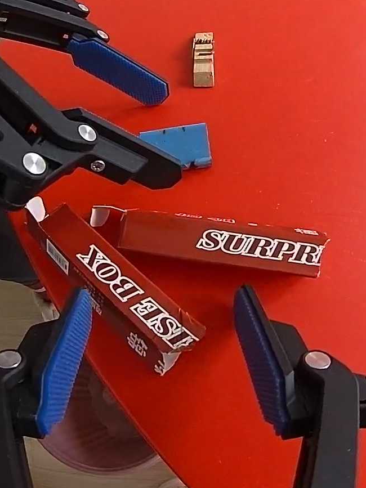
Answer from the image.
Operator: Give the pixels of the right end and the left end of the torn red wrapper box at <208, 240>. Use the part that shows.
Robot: <325, 256> and <90, 222>
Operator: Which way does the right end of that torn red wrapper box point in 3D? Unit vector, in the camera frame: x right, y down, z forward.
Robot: [0.97, 0.15, -0.17]
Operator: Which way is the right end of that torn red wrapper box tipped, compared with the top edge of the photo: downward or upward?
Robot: Down
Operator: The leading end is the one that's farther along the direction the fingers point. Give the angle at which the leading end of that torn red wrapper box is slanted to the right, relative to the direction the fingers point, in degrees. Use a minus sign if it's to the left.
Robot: -74
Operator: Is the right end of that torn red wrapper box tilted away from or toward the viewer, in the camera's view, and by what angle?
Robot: 7° toward
